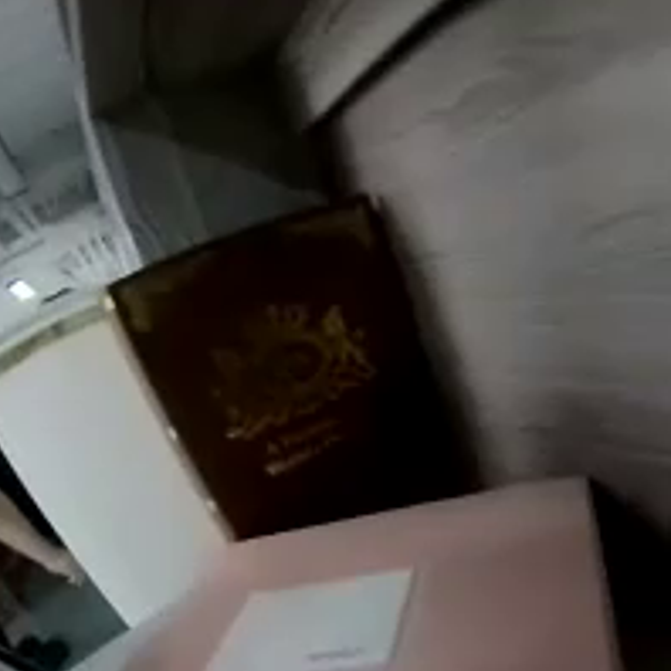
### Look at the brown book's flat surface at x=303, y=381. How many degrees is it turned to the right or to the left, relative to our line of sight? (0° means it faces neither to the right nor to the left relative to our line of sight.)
Right by 13°.

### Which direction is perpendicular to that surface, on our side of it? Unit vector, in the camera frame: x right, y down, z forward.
(0.28, -0.02, -0.96)

